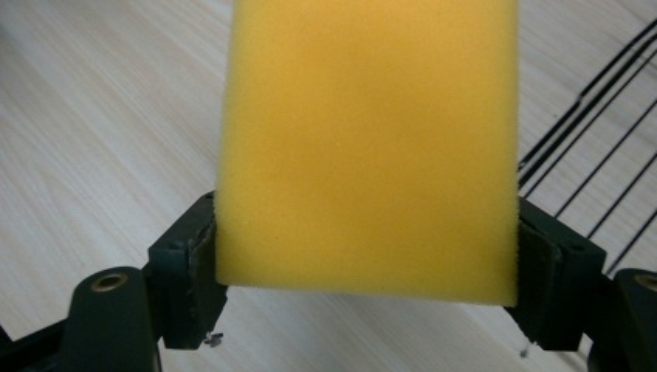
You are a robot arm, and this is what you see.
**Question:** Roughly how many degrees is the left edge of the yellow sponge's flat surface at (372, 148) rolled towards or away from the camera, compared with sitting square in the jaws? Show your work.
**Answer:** Normal (right, down, forward): (-0.03, 0.00, -1.00)
Line between the fingertips: (1.00, 0.01, 0.01)
Result: away by 2 degrees

